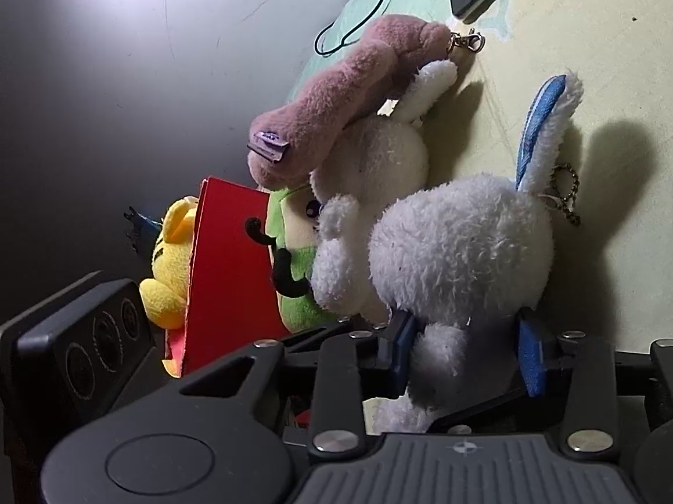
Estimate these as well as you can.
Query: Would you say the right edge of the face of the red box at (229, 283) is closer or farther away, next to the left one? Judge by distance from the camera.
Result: Farther away
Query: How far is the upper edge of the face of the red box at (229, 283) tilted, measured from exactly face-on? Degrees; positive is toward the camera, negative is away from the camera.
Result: -23
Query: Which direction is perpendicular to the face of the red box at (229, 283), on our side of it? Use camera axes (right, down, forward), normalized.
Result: (0.44, -0.45, -0.78)
